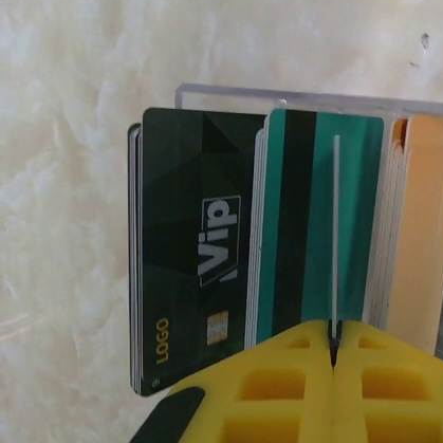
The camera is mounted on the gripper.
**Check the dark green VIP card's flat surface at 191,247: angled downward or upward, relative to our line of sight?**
Down

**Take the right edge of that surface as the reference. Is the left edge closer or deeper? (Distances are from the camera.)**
Closer

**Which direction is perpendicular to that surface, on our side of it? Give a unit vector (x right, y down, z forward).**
x=0.51, y=0.25, z=-0.82

